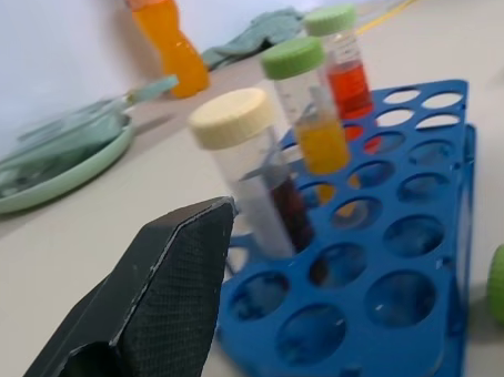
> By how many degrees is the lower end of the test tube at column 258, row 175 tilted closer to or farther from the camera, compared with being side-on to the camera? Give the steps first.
Ends: lower column 293, row 254; upper column 222, row 95
Axis, upper to lower (right, down, forward): x=0.36, y=0.79, z=0.49
Result: 29 degrees farther
